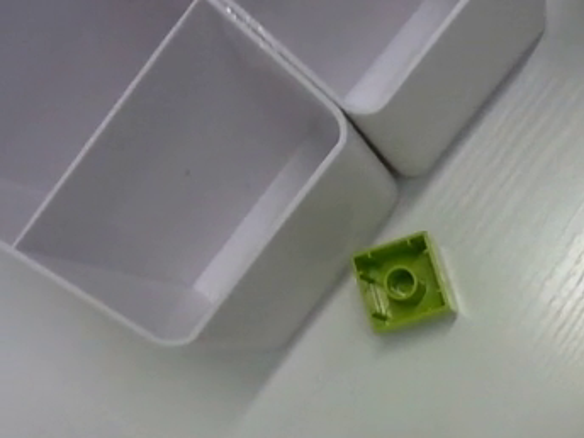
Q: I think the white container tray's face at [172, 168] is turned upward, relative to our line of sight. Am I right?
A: no
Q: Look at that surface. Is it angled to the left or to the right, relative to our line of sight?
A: right
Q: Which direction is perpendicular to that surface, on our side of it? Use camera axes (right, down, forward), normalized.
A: x=0.70, y=0.56, z=-0.44
